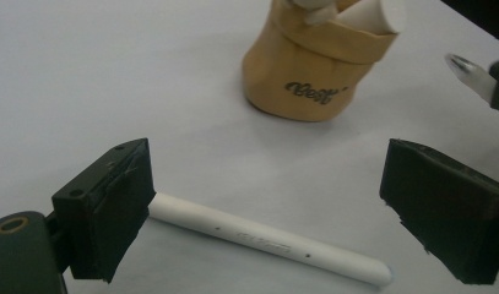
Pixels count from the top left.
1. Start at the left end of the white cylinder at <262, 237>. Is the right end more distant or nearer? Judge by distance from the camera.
More distant.
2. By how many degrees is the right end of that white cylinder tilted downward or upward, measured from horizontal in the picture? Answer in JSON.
{"direction": "down", "degrees": 17}
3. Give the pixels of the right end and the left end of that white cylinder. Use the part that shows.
<392, 277> and <151, 202>
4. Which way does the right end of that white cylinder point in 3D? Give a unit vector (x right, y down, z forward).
x=0.95, y=0.31, z=0.09
